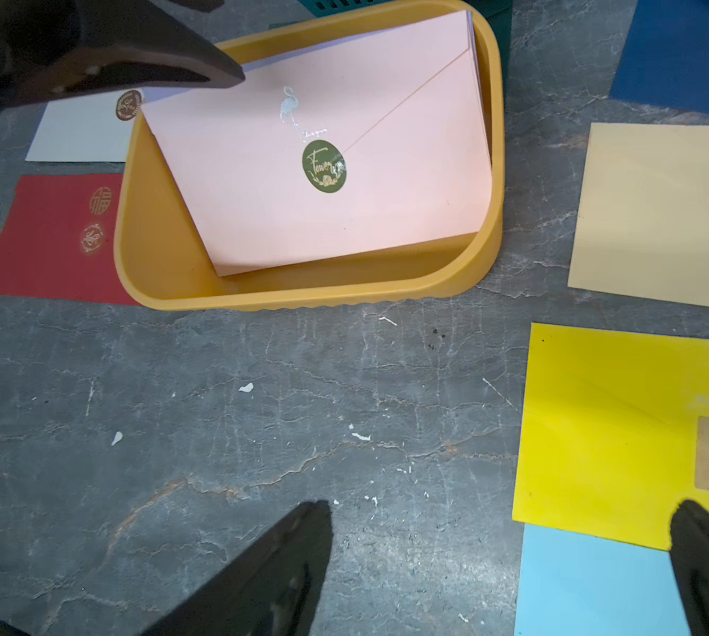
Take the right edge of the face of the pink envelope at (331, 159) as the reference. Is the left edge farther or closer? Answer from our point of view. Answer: farther
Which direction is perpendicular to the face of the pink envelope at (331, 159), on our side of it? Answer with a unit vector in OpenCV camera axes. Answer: [-0.45, 0.41, -0.79]
